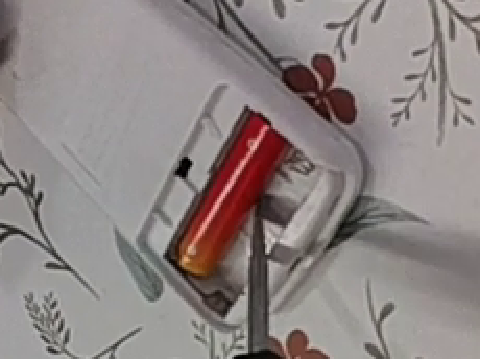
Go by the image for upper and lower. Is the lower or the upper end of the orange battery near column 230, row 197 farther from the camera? the lower end
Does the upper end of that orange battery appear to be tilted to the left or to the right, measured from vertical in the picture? to the right
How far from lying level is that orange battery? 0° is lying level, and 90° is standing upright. 1 degree
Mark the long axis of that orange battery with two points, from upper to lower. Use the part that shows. column 271, row 122 and column 188, row 273
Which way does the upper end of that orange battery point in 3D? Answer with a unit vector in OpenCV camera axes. (0.43, -0.78, -0.45)
